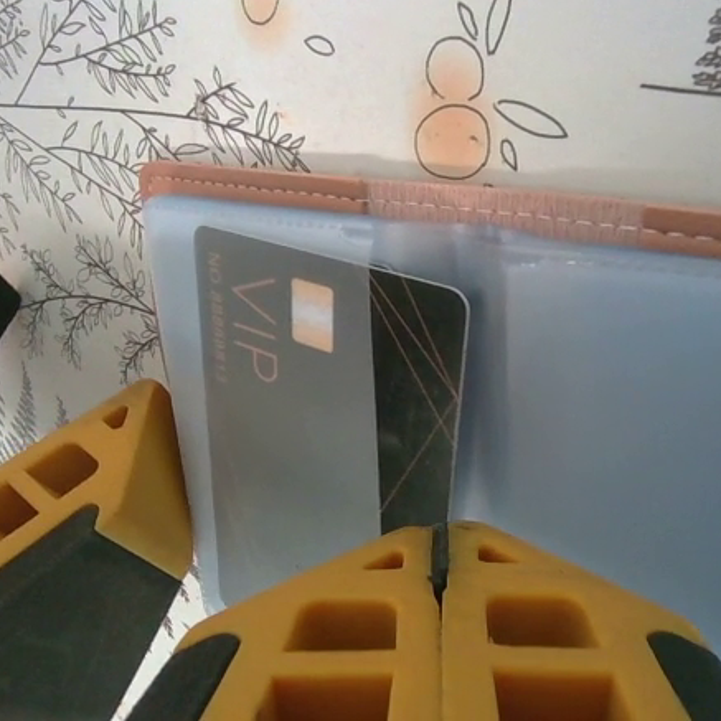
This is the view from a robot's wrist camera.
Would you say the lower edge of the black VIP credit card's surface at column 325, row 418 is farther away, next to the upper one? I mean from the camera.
Yes
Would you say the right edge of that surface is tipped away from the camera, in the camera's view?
No
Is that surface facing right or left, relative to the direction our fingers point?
Left
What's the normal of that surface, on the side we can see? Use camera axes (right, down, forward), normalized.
x=-0.62, y=0.28, z=-0.74
